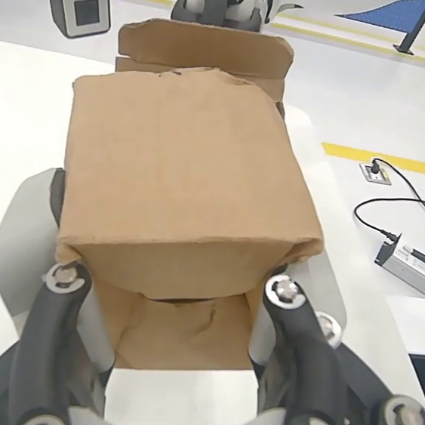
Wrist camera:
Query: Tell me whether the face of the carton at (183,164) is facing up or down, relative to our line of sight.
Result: up
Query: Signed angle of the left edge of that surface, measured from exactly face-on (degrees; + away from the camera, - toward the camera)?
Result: -4
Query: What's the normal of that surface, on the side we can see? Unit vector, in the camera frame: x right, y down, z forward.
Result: (0.11, -0.56, -0.82)
